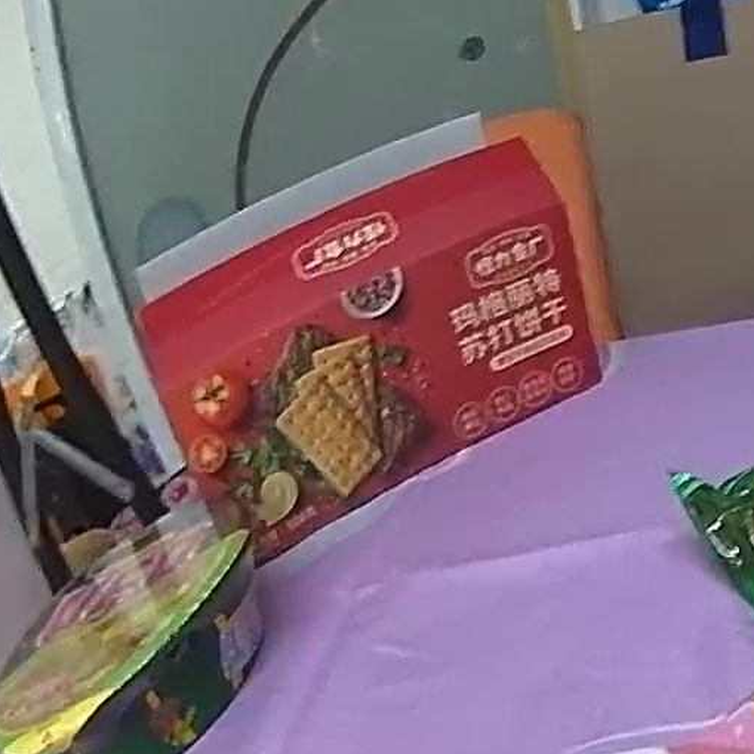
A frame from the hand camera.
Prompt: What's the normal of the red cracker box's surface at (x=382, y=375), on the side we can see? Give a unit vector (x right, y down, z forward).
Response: [0.18, 0.15, -0.97]

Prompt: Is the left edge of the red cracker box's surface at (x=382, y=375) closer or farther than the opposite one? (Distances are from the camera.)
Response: closer

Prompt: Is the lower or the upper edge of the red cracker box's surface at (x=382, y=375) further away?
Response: lower

